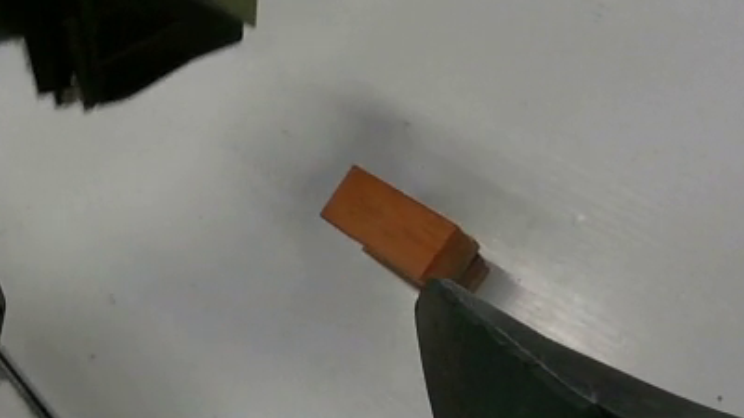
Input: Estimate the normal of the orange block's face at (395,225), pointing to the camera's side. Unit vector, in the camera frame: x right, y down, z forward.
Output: x=-0.34, y=-0.29, z=-0.90
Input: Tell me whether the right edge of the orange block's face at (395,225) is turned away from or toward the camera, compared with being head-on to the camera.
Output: Toward.
